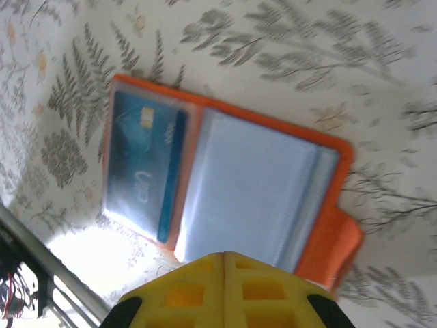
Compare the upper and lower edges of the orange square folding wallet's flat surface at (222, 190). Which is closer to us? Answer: upper
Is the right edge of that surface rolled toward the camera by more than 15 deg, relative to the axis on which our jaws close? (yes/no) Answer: yes
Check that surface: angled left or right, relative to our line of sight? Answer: left
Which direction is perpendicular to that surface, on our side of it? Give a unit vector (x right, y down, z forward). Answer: (-0.44, 0.20, -0.87)
